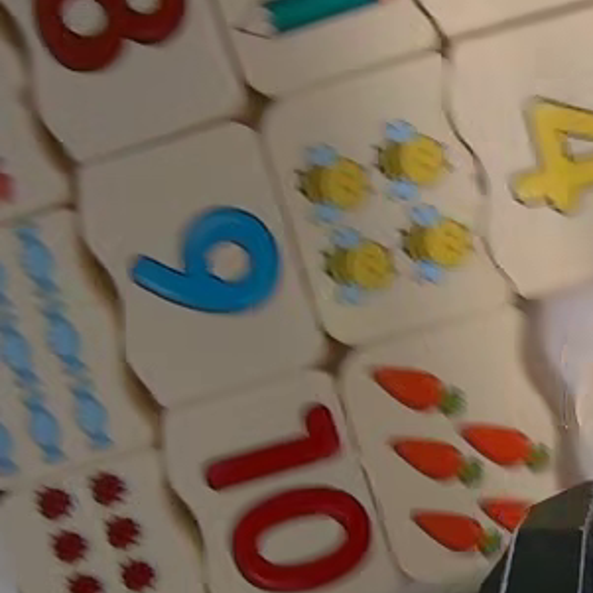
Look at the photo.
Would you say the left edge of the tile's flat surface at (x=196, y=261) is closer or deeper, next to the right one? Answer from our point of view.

Deeper

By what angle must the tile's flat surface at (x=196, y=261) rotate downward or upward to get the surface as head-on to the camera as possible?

Turn it downward by 4 degrees

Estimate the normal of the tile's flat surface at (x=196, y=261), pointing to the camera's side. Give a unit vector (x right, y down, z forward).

[-0.40, -0.03, -0.92]

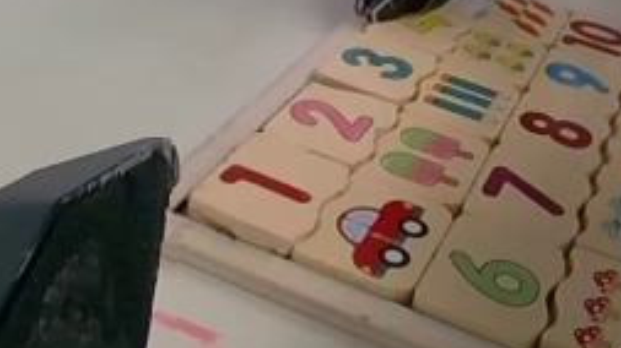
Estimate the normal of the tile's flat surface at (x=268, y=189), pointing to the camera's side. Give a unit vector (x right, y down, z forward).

[0.15, -0.82, -0.56]

